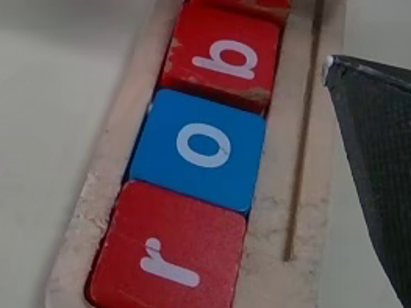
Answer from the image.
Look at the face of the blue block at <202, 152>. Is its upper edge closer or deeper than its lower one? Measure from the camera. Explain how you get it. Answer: Normal (right, down, forward): [0.15, -0.55, -0.82]
Result: deeper
